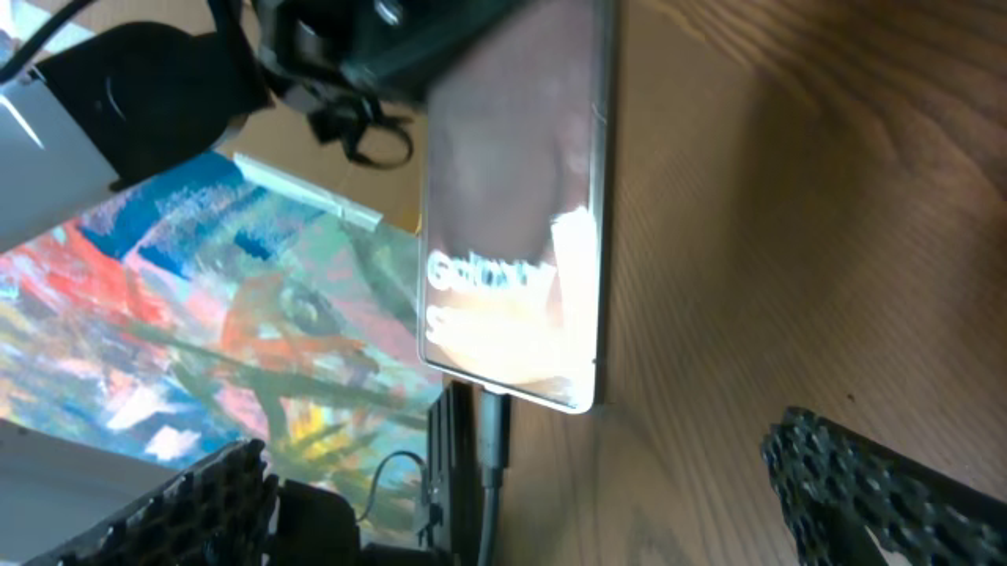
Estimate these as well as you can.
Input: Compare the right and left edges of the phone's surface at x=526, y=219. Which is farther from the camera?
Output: Left.
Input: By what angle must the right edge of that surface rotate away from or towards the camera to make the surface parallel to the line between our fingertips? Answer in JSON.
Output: {"turn": "away", "degrees": 45}
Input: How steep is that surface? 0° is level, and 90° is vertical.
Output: 30°.
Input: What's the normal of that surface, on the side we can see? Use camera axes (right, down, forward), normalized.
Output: [-0.71, 0.03, -0.70]
